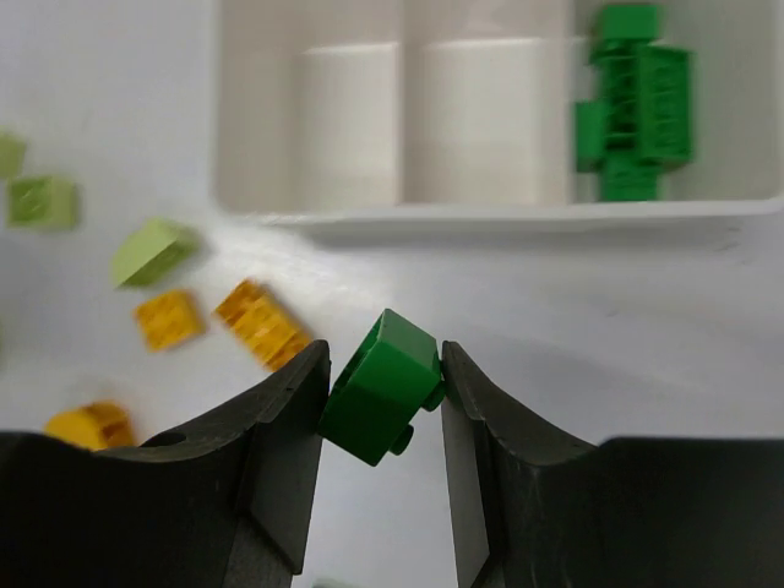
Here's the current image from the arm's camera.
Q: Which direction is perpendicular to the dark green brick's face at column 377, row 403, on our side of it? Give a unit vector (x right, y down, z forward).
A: [-0.02, 0.31, -0.95]
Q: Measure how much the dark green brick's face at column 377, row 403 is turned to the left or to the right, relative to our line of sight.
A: 3 degrees to the left
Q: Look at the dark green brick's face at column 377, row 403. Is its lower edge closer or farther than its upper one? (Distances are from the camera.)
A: farther
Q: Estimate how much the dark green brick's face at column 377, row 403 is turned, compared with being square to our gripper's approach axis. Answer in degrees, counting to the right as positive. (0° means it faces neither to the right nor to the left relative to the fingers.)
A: 1
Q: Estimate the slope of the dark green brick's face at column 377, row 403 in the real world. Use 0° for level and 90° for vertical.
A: 20 degrees
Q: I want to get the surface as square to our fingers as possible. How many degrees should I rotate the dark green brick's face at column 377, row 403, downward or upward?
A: turn it 32 degrees downward
